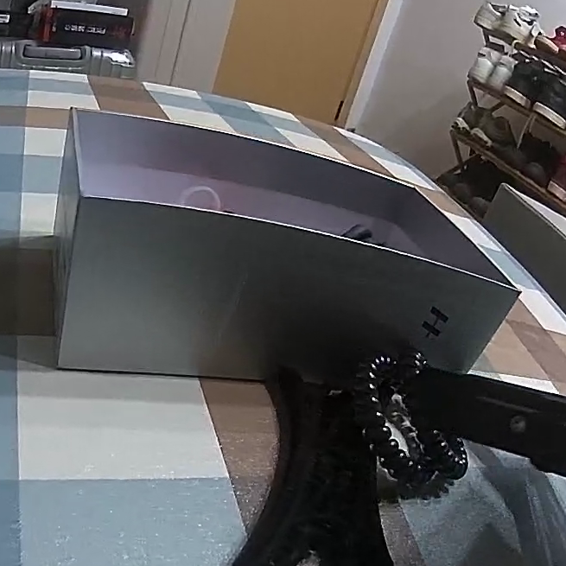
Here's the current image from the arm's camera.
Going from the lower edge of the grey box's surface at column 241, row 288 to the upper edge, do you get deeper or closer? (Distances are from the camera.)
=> closer
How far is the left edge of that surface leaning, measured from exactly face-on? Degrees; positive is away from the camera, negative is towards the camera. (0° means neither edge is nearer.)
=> -20
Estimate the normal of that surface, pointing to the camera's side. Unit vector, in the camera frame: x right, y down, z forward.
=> [0.34, 0.56, -0.76]
